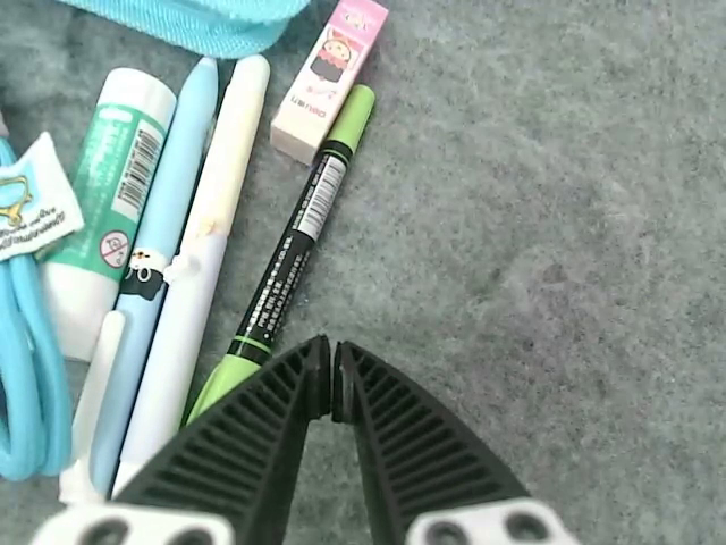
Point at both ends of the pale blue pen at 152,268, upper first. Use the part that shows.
204,56 and 95,495
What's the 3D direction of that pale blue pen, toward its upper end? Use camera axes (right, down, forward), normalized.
(0.12, -0.95, 0.28)
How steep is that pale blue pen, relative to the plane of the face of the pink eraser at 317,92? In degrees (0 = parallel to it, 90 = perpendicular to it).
3°
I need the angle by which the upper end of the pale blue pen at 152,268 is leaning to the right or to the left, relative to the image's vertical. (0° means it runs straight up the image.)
right by 14°
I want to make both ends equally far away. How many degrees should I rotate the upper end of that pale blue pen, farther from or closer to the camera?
turn it closer to the camera by 15°
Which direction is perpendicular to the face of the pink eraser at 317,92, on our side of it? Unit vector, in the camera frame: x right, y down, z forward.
(0.20, -0.20, -0.96)
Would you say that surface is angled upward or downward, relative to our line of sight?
up
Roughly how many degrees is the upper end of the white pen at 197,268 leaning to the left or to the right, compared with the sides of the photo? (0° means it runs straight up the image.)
right by 15°
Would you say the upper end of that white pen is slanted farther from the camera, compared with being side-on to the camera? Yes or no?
yes
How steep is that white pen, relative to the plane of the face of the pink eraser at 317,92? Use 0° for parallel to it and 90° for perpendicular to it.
1°
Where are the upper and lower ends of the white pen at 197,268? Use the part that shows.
254,53 and 134,498
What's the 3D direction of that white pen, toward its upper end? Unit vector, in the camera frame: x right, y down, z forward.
(0.17, -0.95, 0.26)
